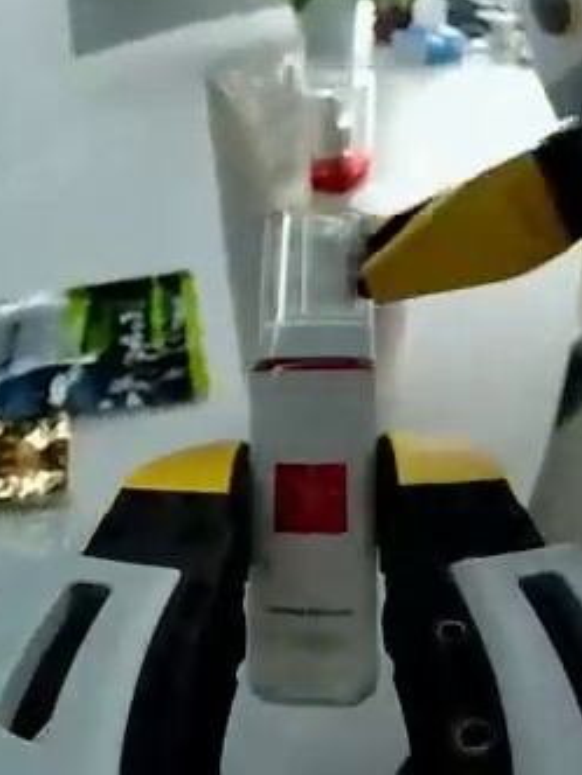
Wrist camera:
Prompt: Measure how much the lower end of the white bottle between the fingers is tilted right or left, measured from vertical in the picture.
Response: 0°

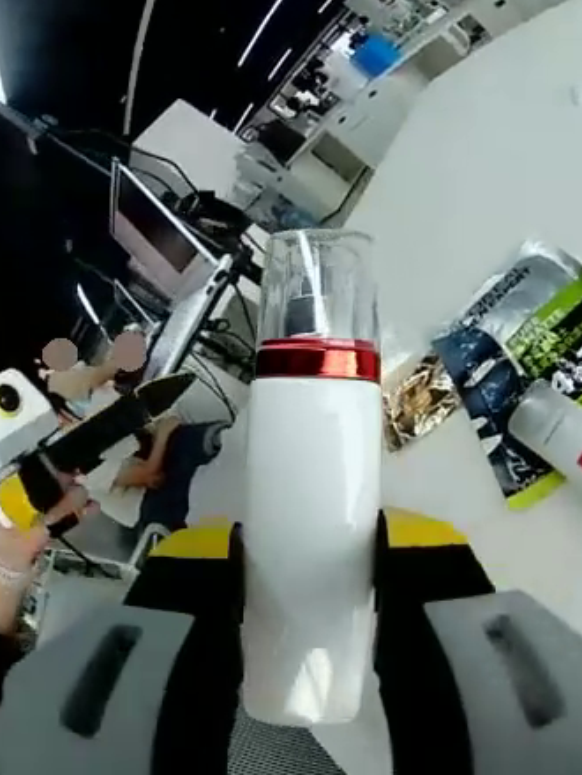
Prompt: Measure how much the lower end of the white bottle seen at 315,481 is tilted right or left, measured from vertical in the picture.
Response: Left by 4°

